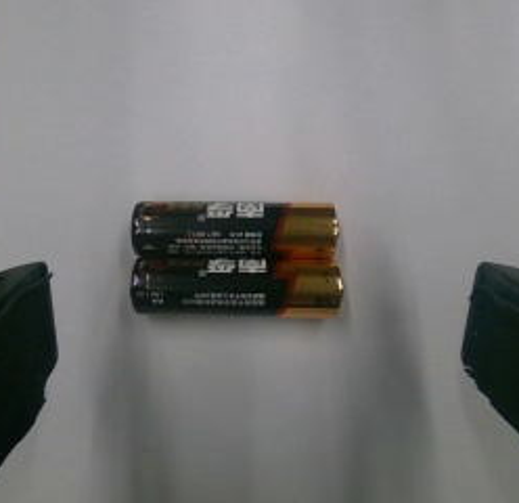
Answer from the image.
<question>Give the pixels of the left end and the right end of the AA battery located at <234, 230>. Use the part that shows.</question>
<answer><132, 227> and <338, 233></answer>
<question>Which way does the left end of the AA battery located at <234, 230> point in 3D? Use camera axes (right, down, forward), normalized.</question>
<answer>(-1.00, -0.03, -0.03)</answer>
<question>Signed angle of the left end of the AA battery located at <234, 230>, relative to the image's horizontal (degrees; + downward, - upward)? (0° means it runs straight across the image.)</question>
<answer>-2</answer>
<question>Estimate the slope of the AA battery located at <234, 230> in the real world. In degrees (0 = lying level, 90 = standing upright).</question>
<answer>0 degrees</answer>
